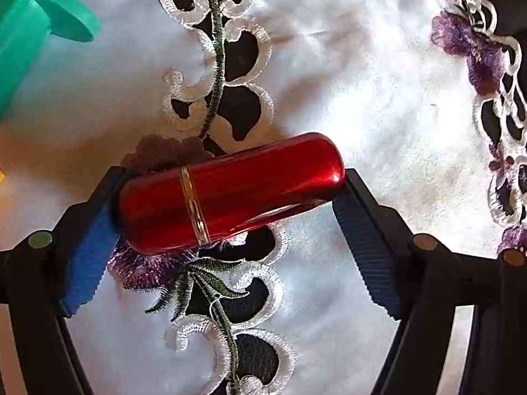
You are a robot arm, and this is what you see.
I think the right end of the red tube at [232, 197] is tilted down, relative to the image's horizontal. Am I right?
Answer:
Nope
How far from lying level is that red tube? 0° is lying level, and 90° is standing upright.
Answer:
4 degrees
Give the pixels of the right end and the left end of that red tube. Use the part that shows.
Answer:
[342, 161] and [120, 225]
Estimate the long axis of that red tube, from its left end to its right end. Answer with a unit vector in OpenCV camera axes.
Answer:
(0.94, -0.30, 0.15)
